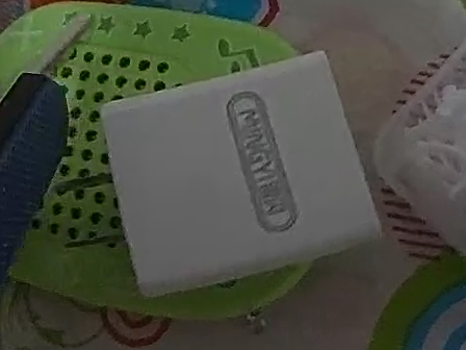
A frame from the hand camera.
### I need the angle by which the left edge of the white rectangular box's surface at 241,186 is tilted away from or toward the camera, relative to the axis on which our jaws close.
2 deg away from the camera.

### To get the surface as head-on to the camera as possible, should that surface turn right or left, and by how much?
Turn it 6 deg right.

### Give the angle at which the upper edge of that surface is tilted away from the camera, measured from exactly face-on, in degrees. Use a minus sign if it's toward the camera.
5

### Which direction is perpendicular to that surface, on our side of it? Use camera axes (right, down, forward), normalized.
x=-0.12, y=-0.10, z=-0.99

